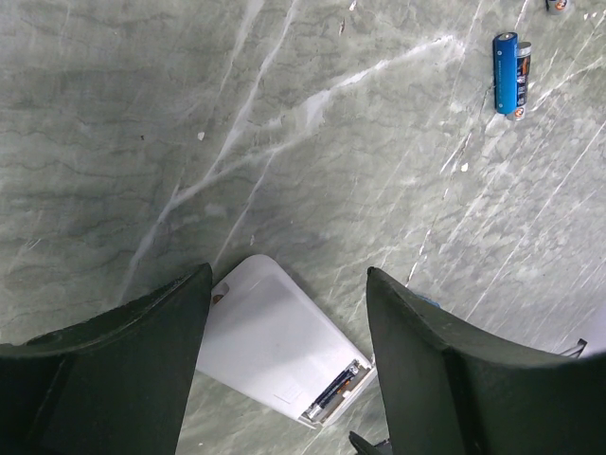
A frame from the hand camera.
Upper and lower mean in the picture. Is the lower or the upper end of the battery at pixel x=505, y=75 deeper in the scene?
lower
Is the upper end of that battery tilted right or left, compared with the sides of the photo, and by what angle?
left by 1 degree
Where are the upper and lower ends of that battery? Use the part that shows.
x=505, y=33 and x=506, y=114
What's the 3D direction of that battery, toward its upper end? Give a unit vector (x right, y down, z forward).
x=-0.35, y=-0.70, z=-0.62
